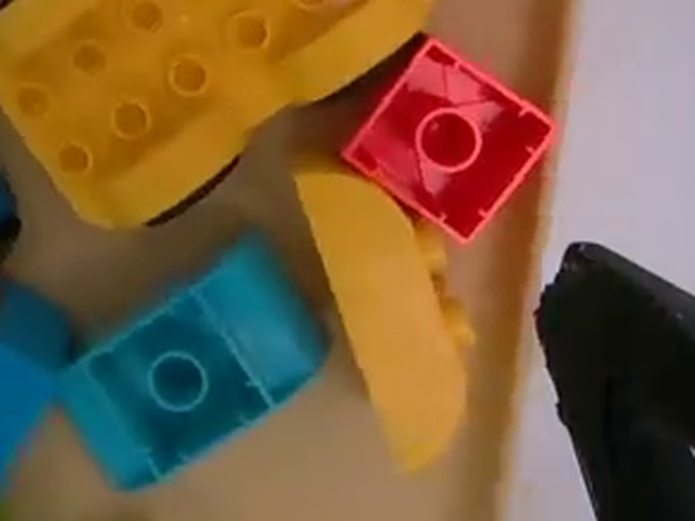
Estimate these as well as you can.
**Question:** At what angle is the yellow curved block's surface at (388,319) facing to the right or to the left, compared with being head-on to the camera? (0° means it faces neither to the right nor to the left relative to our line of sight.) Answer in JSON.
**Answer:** {"direction": "right", "degrees": 6}

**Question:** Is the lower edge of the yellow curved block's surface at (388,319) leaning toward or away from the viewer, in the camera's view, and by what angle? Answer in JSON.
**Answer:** {"direction": "away", "degrees": 21}

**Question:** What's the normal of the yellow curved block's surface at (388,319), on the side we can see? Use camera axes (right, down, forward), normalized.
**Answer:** [0.06, 0.30, -0.95]

